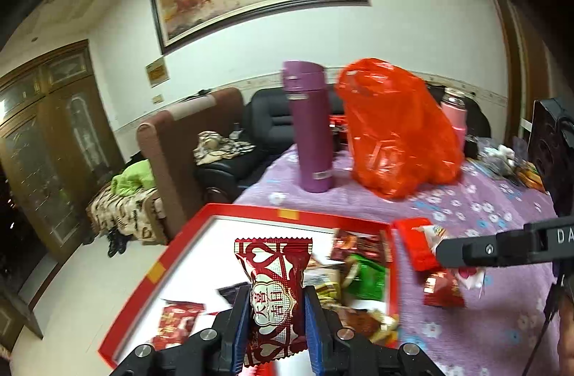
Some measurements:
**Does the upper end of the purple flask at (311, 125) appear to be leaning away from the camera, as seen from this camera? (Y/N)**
N

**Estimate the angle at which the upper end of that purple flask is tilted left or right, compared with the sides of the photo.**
Left by 7 degrees.

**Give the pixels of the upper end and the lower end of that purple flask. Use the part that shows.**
(301, 59) and (318, 193)

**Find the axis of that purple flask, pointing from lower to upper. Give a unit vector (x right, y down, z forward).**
(-0.15, -0.87, -0.47)

